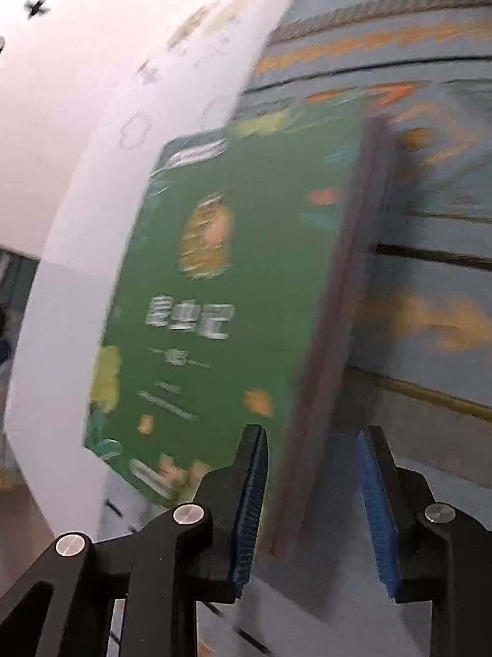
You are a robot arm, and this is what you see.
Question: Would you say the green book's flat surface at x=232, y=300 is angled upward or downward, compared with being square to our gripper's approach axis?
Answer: Upward

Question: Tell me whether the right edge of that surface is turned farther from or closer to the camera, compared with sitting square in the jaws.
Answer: Closer to the camera

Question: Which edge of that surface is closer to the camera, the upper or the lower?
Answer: The lower edge

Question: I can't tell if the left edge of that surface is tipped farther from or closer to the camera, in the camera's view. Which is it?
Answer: Farther from the camera

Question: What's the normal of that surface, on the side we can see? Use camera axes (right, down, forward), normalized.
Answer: [-0.65, -0.19, -0.74]

